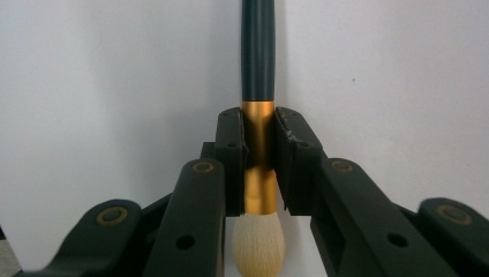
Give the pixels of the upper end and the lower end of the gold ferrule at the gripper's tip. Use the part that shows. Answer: (259, 101) and (259, 214)
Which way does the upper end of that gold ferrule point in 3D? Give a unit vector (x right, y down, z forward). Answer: (-0.01, -0.99, -0.11)
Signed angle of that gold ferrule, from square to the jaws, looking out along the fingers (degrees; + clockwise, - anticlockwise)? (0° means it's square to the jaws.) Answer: -1
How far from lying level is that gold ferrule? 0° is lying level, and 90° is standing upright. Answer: 6 degrees.
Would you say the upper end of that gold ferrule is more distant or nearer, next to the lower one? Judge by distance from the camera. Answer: Nearer.
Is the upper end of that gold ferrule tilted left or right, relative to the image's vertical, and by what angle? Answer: 0 degrees.
